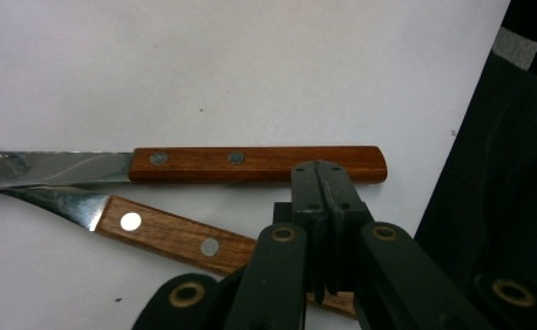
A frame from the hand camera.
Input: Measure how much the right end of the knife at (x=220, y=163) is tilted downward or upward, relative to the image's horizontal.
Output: Up by 3°.
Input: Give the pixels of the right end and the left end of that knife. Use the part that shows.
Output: (x=386, y=155) and (x=0, y=174)
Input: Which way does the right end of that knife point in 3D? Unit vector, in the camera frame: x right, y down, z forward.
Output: [0.99, -0.05, 0.12]
